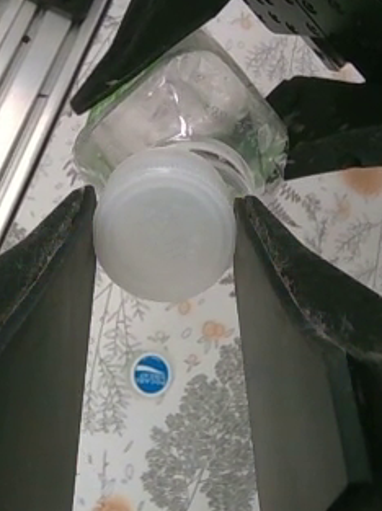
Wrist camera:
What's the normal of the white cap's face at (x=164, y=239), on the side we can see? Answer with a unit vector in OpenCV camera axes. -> x=0.01, y=0.49, z=-0.87
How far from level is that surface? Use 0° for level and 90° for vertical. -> 42 degrees
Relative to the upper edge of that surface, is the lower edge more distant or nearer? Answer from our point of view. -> more distant
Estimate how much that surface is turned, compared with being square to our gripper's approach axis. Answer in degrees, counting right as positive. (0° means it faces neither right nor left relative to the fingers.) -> 0
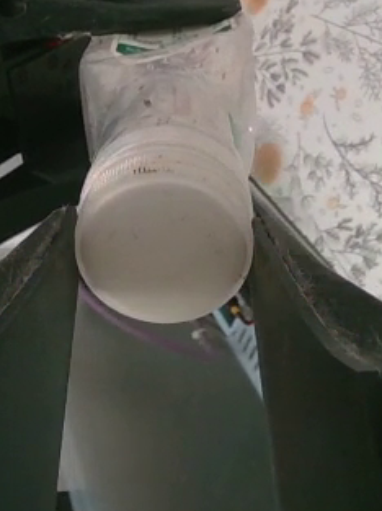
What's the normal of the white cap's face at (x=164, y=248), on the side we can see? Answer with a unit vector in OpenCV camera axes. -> x=0.04, y=0.64, z=-0.77
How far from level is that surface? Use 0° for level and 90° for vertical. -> 72 degrees
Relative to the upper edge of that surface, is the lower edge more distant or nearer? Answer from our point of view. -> more distant
